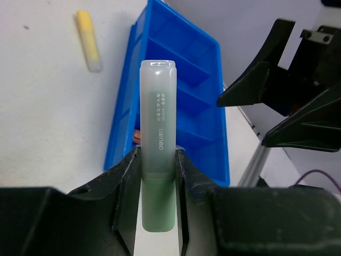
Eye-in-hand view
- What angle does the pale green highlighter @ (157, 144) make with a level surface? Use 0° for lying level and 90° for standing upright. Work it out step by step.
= Ends: upper (159, 60); lower (156, 232)
Axis, lower to upper (right, down, forward): [0.02, -1.00, -0.06]
Up: [0.60, -0.34, -0.73]
Result: 23°.
